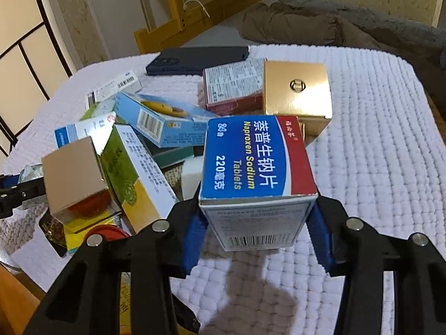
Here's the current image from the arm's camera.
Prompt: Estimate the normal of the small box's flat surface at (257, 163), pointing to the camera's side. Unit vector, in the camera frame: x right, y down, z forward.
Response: [-0.08, -0.57, -0.82]

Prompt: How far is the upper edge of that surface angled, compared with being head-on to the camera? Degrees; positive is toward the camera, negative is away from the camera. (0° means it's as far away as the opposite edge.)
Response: -36

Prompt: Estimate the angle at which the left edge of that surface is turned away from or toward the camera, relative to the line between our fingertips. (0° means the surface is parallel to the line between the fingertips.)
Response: 2 degrees toward the camera

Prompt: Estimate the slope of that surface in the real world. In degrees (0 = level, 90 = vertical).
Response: 7 degrees

